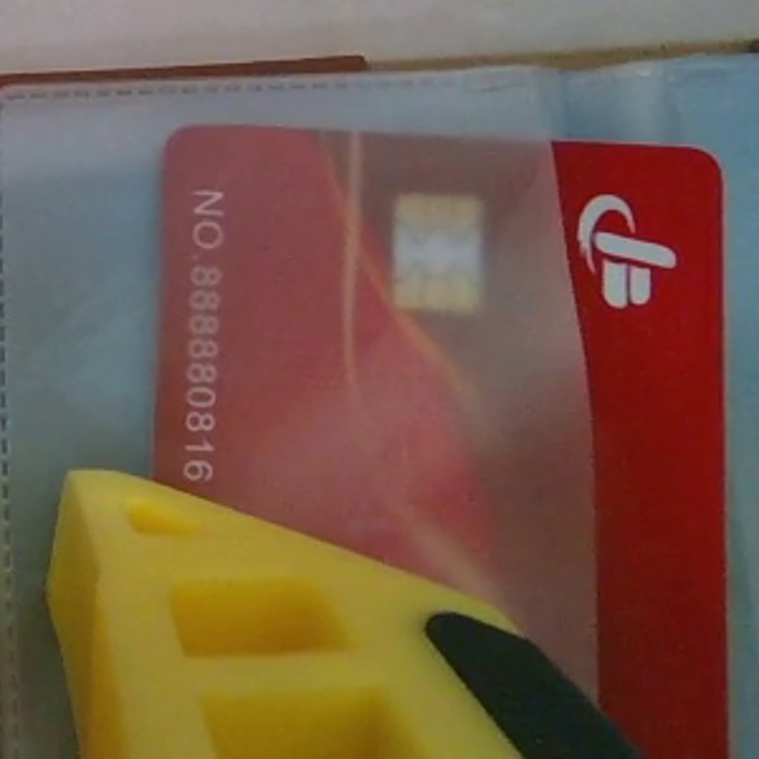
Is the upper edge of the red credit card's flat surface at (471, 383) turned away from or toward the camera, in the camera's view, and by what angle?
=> toward by 8°
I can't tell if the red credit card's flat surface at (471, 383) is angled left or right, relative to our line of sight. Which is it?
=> right
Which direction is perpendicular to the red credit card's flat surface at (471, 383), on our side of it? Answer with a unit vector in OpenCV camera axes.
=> x=0.37, y=0.13, z=-0.92
